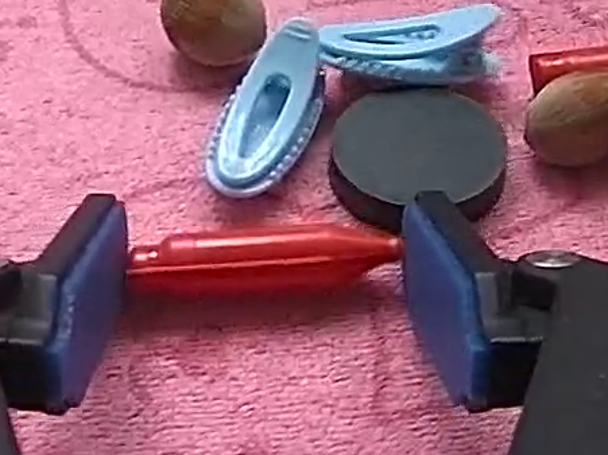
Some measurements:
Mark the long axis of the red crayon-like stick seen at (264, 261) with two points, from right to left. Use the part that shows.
(400, 249) and (128, 269)

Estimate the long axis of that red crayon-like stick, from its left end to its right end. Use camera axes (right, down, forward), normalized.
(1.00, -0.08, 0.00)

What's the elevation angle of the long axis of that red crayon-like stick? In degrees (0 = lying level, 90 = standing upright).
2°

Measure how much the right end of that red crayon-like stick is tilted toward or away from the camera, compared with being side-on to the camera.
2° toward

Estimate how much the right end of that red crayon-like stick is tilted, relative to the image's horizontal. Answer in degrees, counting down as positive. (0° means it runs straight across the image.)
-4

